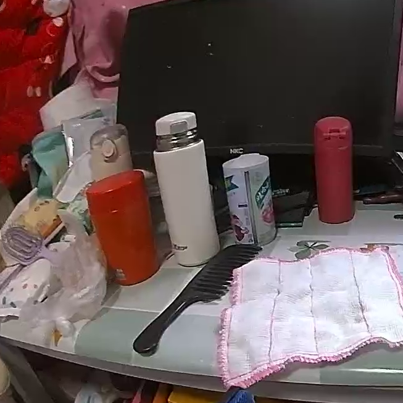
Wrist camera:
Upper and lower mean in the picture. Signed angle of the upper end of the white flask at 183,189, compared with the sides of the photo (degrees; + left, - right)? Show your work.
Ends: upper 172,113; lower 200,264
Result: 10
